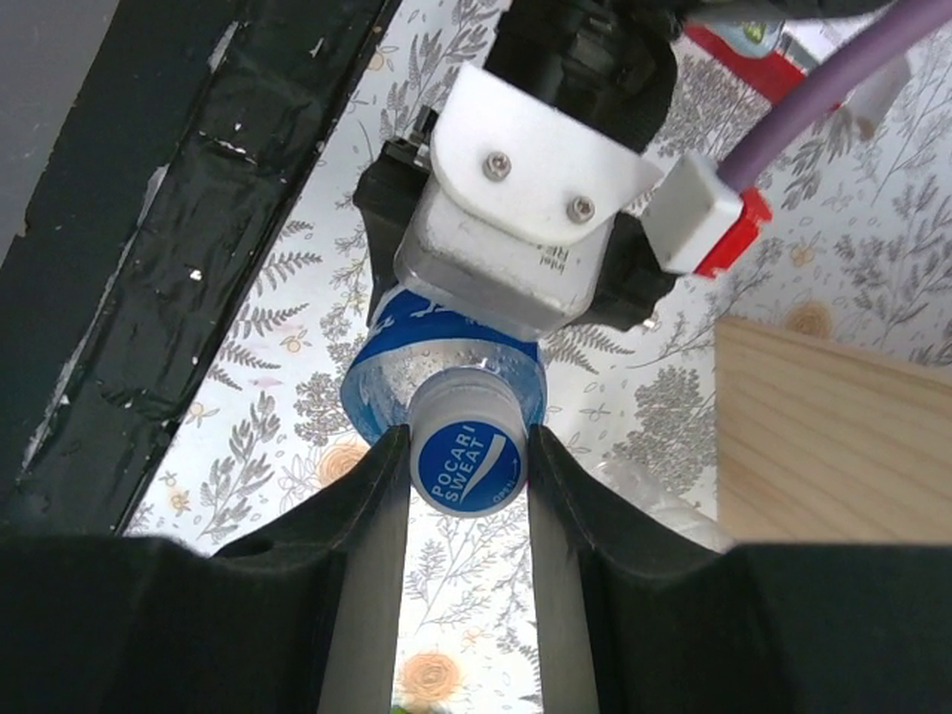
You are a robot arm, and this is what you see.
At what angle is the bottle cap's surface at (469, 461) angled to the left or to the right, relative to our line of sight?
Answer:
2° to the right
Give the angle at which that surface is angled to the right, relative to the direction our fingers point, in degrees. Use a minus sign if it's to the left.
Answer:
3
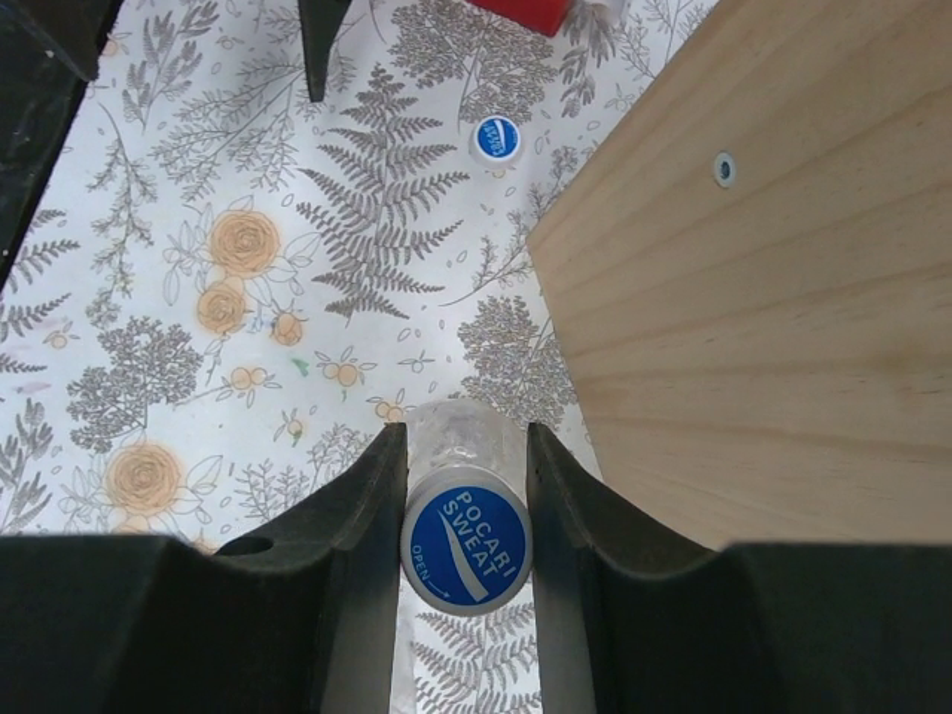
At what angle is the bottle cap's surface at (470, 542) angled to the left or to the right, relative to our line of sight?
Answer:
9° to the right
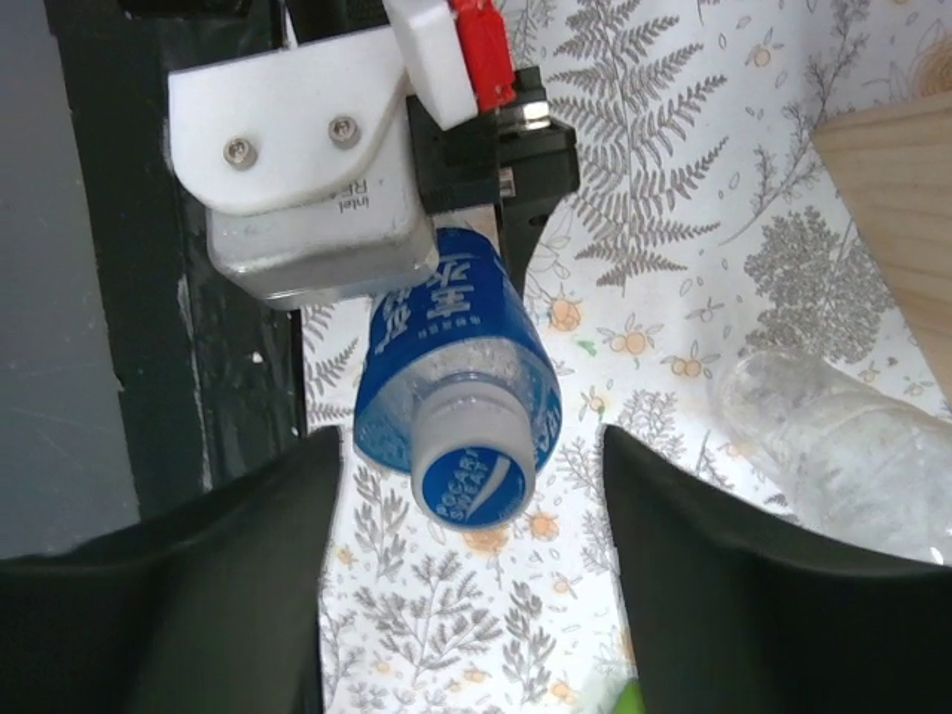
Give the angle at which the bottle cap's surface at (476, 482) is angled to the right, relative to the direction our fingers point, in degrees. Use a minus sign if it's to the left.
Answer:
6
